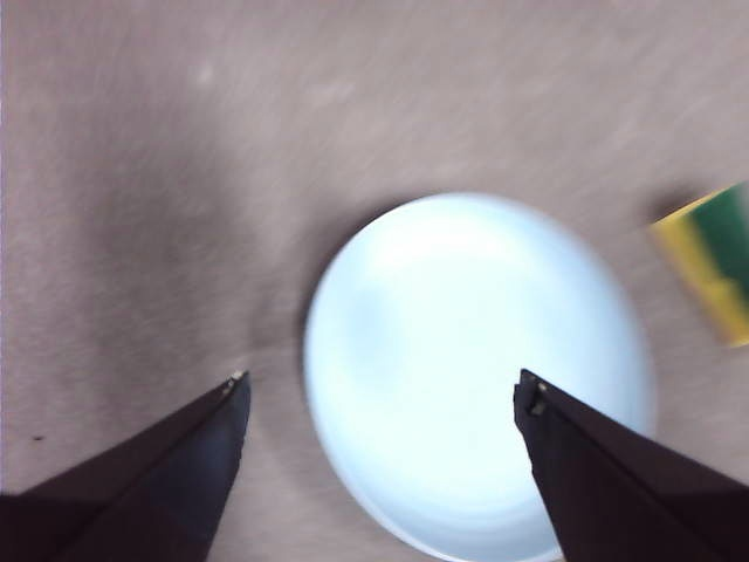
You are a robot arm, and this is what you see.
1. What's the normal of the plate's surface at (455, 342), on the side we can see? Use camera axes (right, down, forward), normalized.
[0.24, -0.28, -0.93]
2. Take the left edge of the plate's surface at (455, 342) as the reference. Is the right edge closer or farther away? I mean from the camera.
farther away
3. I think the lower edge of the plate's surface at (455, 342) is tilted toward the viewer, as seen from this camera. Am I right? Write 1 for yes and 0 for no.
1
